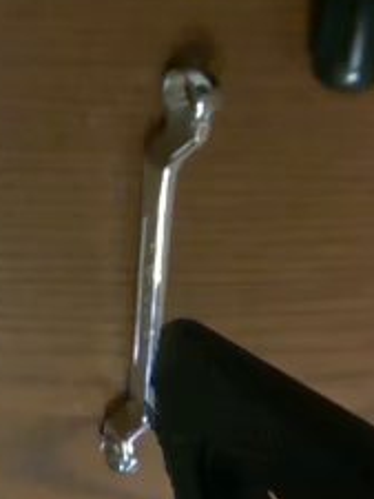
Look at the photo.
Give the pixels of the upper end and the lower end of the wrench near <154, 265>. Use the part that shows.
<182, 68> and <123, 474>
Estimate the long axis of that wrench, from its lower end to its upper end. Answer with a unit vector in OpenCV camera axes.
[0.15, -0.84, -0.53]
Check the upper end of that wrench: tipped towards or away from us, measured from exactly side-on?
towards us
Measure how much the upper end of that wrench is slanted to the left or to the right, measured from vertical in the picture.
8 degrees to the right
